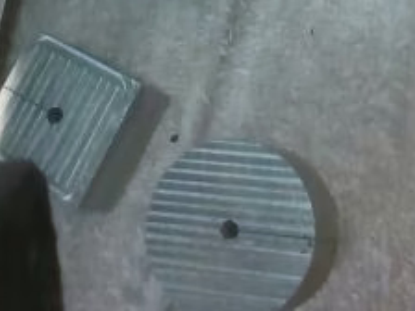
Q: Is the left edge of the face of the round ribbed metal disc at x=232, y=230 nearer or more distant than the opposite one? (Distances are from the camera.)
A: More distant
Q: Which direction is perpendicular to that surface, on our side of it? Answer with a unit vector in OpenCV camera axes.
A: (-0.32, -0.03, -0.95)
